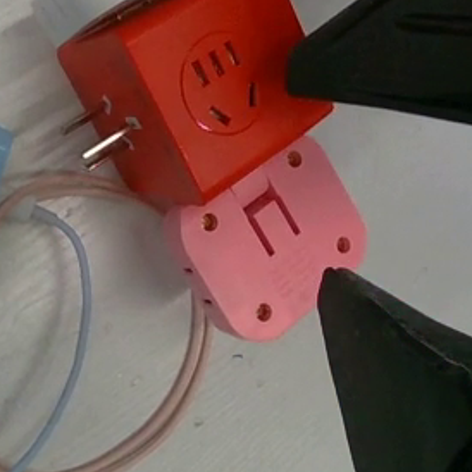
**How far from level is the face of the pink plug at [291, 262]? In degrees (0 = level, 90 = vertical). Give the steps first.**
Normal (right, down, forward): [0.50, 0.00, -0.87]
Up: [0.54, 0.15, -0.83]
Result: 9°

